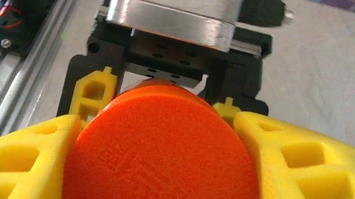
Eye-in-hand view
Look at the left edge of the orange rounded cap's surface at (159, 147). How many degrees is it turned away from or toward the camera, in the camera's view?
toward by 1 degree
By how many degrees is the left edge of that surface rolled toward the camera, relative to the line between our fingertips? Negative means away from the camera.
-1
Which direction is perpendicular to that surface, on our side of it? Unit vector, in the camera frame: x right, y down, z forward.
[0.08, 0.00, -1.00]
